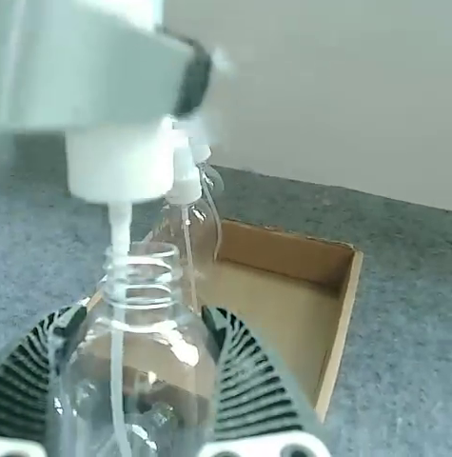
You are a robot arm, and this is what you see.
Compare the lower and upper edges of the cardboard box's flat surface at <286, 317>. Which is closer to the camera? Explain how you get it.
Normal (right, down, forward): x=0.01, y=-0.80, z=-0.60
Result: the lower edge
